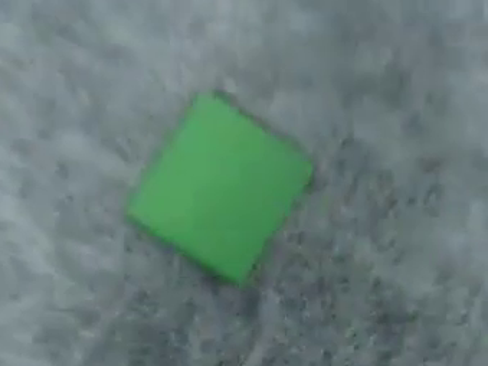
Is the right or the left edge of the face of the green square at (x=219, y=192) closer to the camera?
The left edge
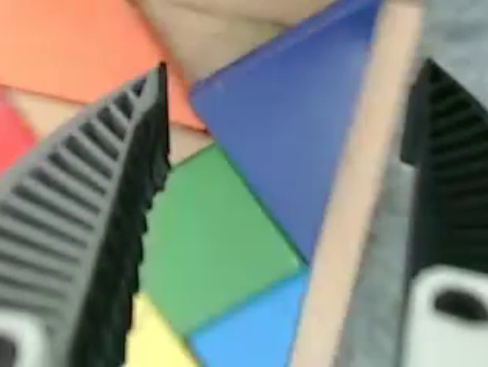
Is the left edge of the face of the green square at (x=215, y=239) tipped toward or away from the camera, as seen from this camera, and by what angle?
8 deg away from the camera
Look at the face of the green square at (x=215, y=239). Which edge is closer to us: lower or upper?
The upper edge
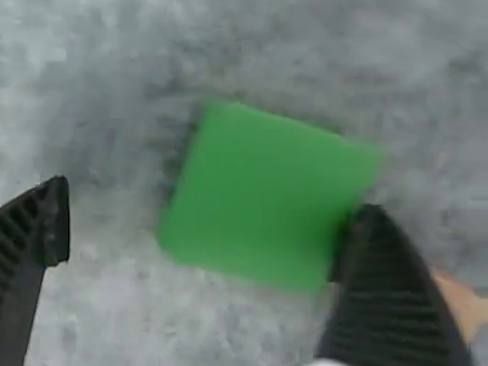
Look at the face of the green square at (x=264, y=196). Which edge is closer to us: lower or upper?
The upper edge
